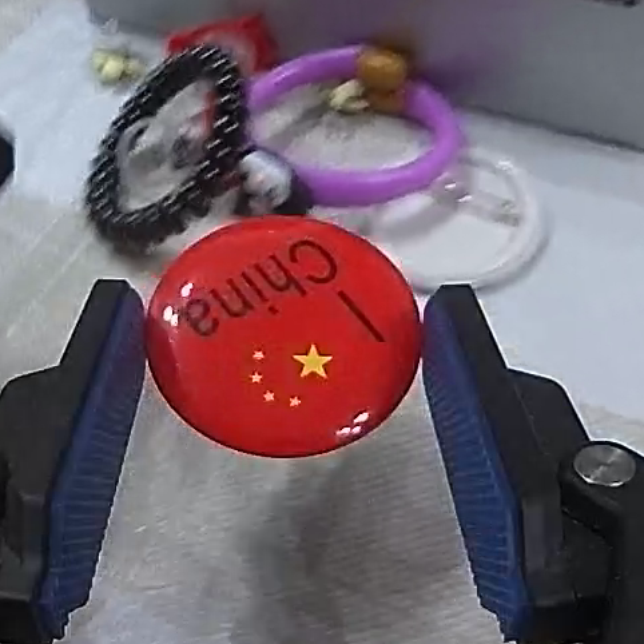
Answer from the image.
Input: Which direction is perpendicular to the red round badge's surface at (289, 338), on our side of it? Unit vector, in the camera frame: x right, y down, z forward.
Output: x=0.05, y=-0.41, z=-0.91
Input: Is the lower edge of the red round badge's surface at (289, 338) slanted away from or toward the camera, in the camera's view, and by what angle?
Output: Toward by 23 degrees.
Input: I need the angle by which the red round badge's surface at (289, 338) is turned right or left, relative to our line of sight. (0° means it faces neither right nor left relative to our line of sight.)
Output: Right by 1 degree.
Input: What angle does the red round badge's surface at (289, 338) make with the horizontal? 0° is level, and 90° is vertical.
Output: 14 degrees.
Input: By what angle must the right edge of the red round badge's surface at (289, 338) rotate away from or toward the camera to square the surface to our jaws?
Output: 0 degrees.
